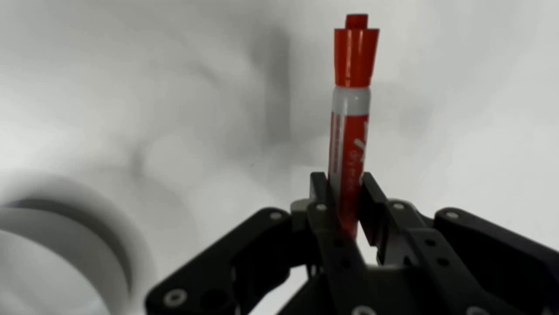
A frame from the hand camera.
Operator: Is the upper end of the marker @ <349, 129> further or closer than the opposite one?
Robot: closer
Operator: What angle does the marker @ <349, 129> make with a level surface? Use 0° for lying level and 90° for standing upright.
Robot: 2°
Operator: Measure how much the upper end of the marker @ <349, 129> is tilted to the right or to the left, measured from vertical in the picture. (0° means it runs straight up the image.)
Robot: right by 4°
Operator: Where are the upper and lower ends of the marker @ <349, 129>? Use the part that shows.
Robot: <357, 14> and <342, 236>
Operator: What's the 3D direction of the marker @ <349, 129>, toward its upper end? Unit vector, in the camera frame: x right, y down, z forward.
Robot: [-0.02, -0.93, -0.37]
